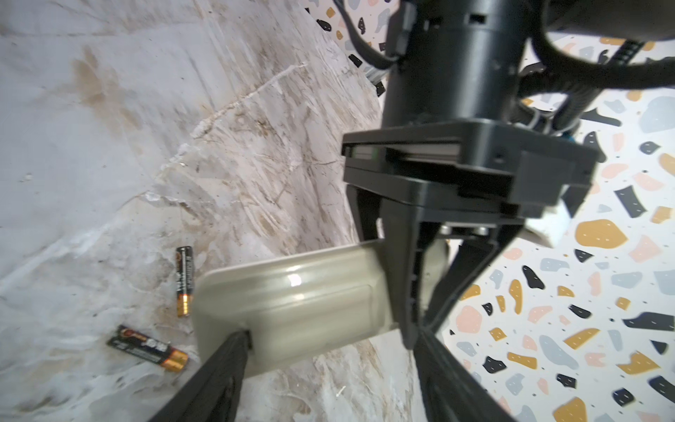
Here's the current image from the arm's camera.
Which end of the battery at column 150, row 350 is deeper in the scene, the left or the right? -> right
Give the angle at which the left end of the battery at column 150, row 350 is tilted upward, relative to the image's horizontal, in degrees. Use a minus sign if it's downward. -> 24
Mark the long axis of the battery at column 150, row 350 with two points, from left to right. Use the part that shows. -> column 113, row 333 and column 185, row 365
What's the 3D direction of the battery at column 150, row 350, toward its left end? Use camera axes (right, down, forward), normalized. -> (-0.58, -0.65, -0.49)
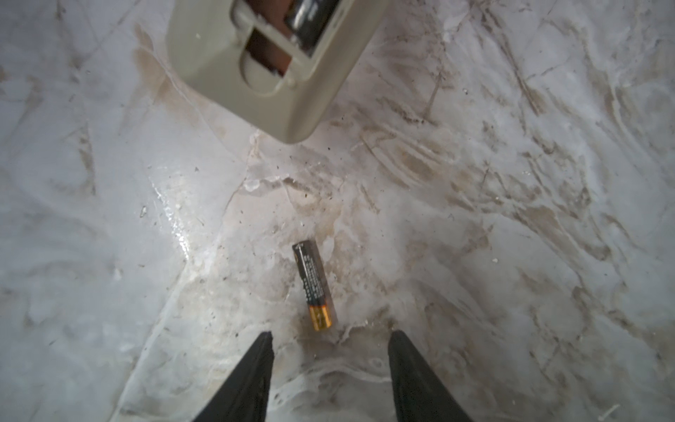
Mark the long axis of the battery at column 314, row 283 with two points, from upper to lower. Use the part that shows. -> column 303, row 241 and column 326, row 329
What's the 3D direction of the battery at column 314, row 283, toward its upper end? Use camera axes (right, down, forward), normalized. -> (-0.29, -0.95, 0.10)
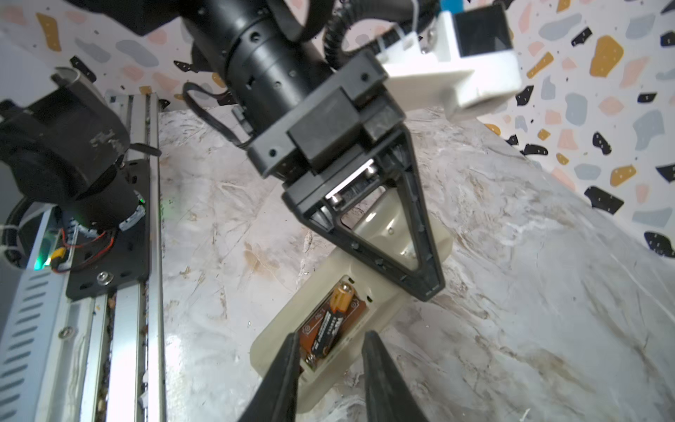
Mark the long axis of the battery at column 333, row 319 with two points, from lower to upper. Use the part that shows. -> column 316, row 358 and column 348, row 284
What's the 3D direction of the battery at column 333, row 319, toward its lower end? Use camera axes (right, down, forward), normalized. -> (-0.42, 0.91, 0.00)
